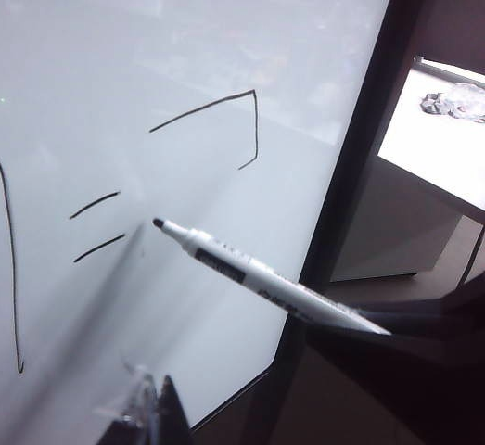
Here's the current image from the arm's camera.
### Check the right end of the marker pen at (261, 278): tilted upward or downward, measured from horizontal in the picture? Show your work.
Ends: right (384, 343); left (152, 221)
Result: Down.

